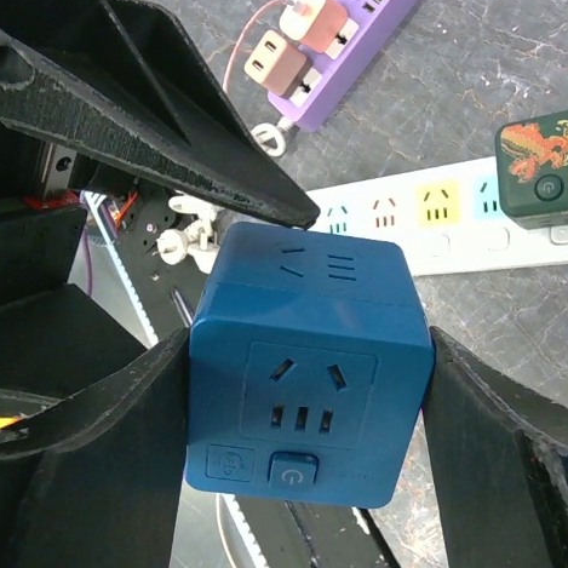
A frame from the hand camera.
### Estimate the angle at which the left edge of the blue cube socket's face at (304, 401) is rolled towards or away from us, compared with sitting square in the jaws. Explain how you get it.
Normal (right, down, forward): (-0.03, 0.45, -0.89)
Line between the fingertips: (1.00, 0.00, -0.06)
Result: 2° towards

